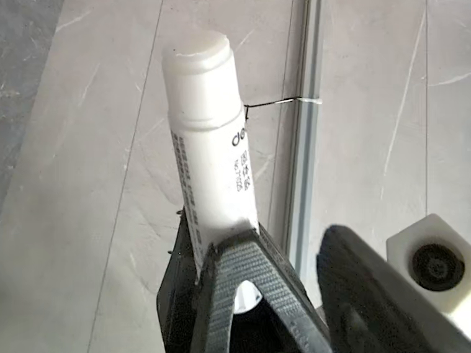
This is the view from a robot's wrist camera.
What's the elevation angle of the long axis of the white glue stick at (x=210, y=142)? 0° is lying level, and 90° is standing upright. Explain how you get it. Ends: lower (x=228, y=268); upper (x=195, y=32)
Axis, upper to lower (right, down, forward): (0.08, 0.80, 0.60)
Up: (0.97, 0.19, 0.17)
Result: 19°.
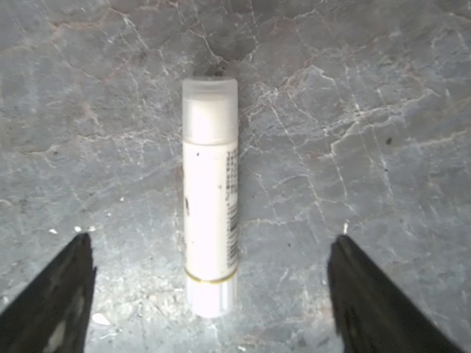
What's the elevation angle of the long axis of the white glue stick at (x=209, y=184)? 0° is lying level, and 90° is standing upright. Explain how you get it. Ends: upper (x=207, y=77); lower (x=212, y=317)
Axis, lower to upper (right, down, forward): (-0.01, -0.94, -0.35)
Up: (0.00, 0.36, -0.93)
Result: 0°.
